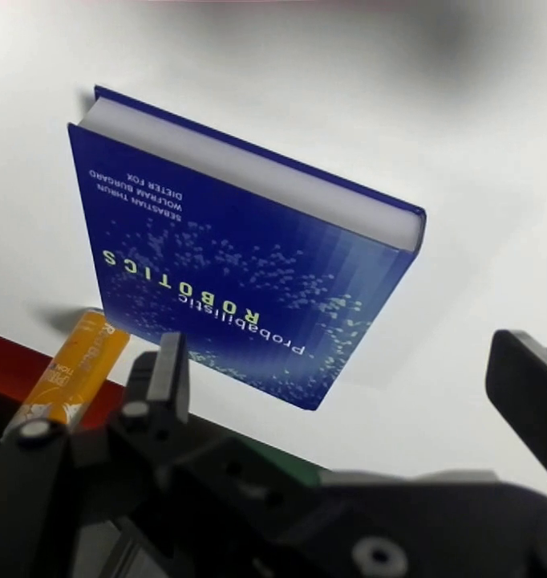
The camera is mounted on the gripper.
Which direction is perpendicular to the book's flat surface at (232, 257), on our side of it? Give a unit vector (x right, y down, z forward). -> x=-0.35, y=0.75, z=-0.56
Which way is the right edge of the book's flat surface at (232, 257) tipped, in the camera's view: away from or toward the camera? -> Toward.
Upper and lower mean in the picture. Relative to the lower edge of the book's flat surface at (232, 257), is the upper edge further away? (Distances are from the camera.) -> No.
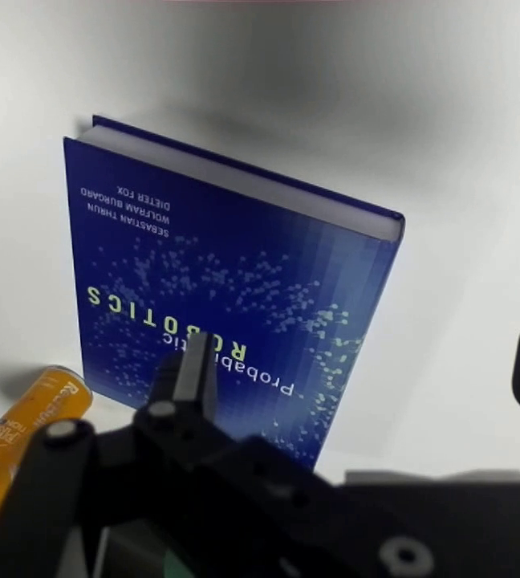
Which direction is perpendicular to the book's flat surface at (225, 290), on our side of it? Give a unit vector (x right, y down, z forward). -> x=-0.35, y=0.55, z=-0.76
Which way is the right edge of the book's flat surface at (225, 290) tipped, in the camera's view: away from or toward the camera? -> Toward.
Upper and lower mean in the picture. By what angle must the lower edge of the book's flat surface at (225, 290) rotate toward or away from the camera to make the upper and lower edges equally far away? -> Turn it toward the camera by 37 degrees.
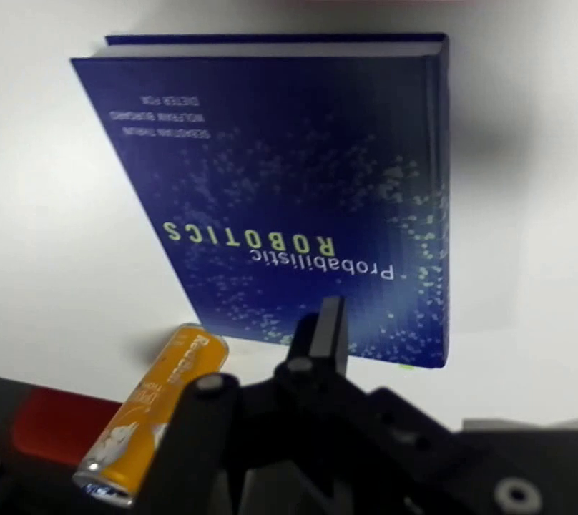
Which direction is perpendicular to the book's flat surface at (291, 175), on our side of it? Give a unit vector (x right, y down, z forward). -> x=-0.38, y=0.64, z=-0.66
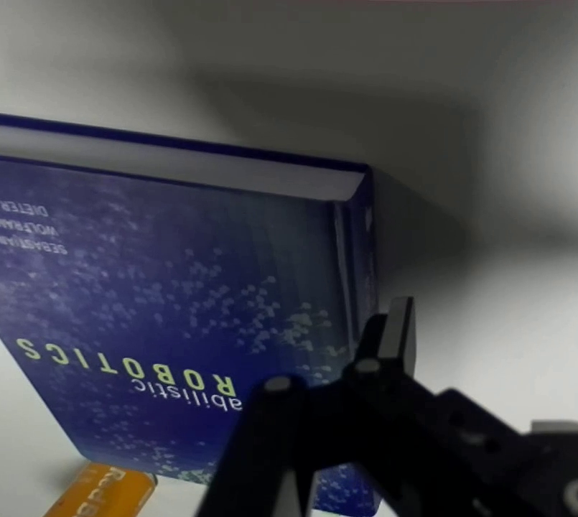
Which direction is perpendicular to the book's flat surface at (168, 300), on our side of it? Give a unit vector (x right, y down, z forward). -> x=-0.42, y=0.57, z=-0.71
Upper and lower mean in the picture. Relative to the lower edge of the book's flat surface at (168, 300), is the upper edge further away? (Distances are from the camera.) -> No.
